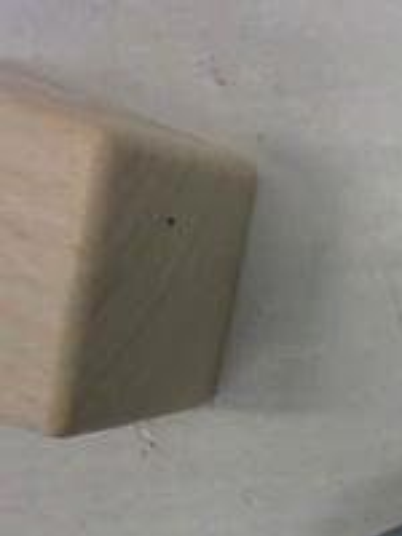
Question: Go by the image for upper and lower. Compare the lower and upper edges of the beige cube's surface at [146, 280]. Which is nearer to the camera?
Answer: upper

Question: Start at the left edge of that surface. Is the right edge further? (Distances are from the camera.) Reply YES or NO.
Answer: YES

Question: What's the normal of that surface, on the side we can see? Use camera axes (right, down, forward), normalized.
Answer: x=0.83, y=0.29, z=-0.47

